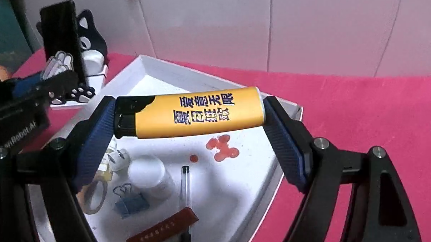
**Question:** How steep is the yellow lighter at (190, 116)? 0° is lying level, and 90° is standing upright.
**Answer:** 6°

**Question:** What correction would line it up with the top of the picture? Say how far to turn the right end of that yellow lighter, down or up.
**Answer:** turn it 7° down

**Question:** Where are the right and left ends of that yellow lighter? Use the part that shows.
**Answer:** (263, 103) and (115, 122)

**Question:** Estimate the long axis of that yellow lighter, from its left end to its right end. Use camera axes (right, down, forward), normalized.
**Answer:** [0.98, -0.15, 0.14]

